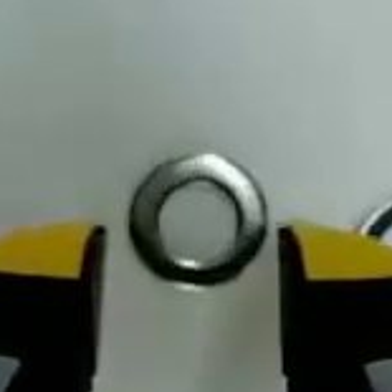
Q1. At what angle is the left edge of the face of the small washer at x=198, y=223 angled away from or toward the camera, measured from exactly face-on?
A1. 3° toward.

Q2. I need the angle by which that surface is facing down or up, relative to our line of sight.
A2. 5° down.

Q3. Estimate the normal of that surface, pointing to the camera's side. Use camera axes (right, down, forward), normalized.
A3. x=0.05, y=0.03, z=-1.00

